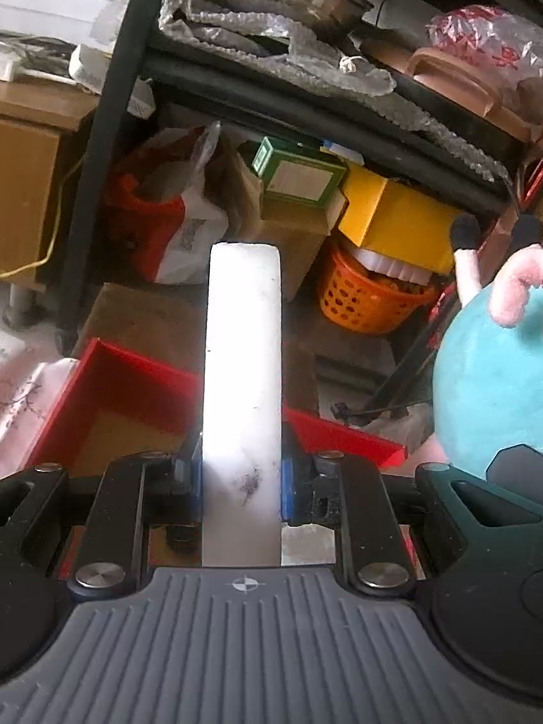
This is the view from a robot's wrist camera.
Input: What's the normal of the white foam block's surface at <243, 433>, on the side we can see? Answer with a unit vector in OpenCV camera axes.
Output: [0.09, -0.34, -0.93]
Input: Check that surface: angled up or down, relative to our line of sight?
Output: up
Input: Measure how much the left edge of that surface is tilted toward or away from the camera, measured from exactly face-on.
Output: 2 degrees toward the camera
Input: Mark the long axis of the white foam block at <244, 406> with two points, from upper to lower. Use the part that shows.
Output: <246, 243> and <242, 567>
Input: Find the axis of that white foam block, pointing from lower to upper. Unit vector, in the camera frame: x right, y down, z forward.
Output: [-0.01, -0.94, 0.34]
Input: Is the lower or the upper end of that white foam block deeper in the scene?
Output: the upper end
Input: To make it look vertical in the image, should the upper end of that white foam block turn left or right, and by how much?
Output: turn it 1 degree left
